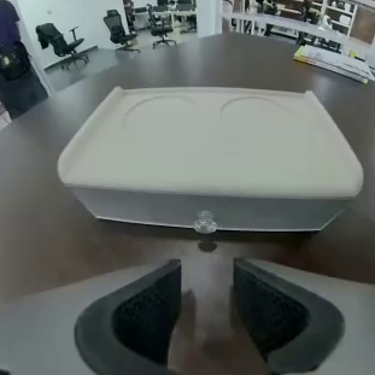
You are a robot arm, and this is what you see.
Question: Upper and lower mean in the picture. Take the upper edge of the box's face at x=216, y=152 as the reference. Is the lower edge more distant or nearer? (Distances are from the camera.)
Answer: Nearer.

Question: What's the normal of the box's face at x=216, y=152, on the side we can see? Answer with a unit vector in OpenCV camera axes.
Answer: x=-0.10, y=-0.53, z=-0.84

